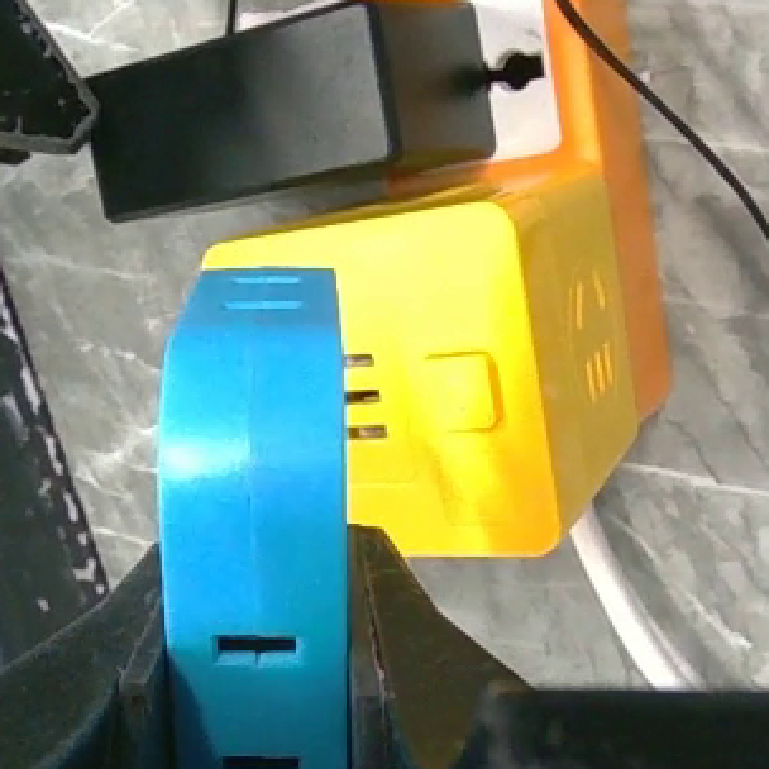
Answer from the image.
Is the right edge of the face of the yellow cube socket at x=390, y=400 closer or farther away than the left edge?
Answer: closer
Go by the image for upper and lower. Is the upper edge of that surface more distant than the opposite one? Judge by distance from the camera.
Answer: no
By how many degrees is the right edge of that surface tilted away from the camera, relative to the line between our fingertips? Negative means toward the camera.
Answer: -27
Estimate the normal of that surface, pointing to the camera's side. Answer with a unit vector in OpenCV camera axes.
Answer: x=-0.41, y=0.25, z=-0.88
